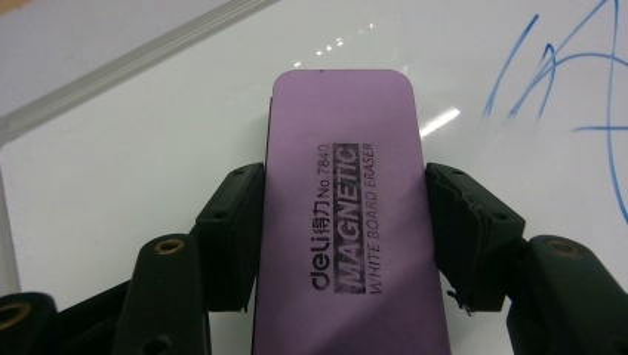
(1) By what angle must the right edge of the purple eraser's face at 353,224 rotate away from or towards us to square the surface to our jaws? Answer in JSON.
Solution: {"turn": "none", "degrees": 0}
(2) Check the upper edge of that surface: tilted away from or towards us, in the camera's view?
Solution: Away
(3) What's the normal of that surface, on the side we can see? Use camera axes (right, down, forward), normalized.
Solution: x=-0.01, y=-0.41, z=-0.91
